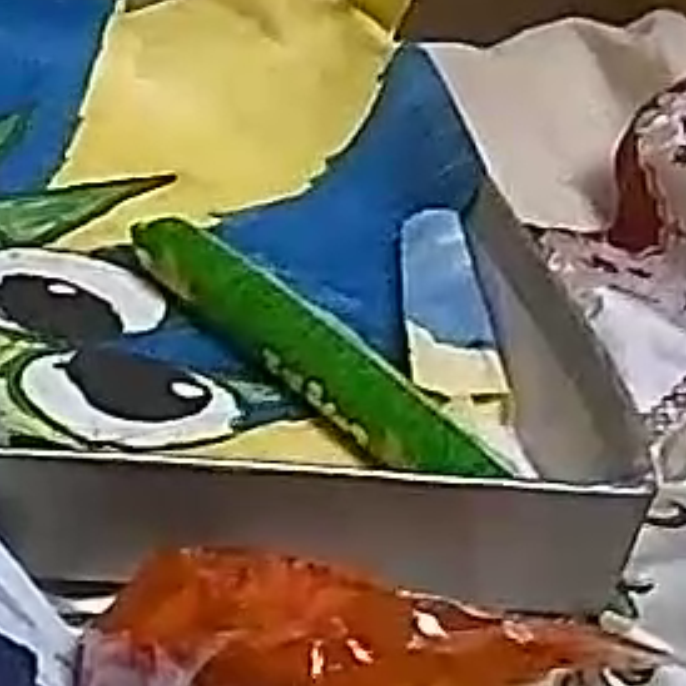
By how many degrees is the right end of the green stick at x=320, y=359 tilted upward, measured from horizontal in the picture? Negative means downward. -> -37
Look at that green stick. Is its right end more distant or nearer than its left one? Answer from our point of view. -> Nearer
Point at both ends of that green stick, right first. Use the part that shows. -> x=496, y=497 and x=138, y=228
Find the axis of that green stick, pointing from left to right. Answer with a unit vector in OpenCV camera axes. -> (0.67, 0.48, -0.56)
